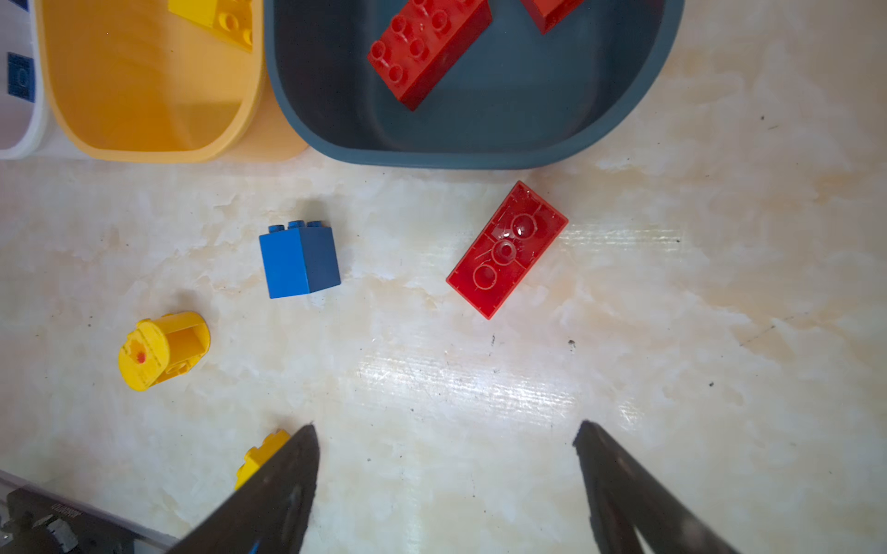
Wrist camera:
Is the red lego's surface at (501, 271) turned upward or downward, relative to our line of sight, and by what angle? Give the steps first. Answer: Normal (right, down, forward): (-0.33, 0.11, -0.94)
Result: 5° downward
